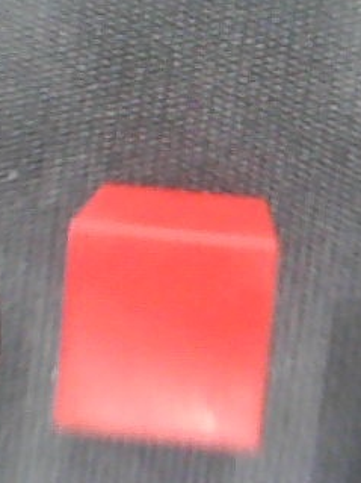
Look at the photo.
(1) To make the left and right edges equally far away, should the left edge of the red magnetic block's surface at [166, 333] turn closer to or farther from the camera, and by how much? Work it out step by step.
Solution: Normal (right, down, forward): [-0.03, 0.21, -0.98]
Result: turn it 3° closer to the camera
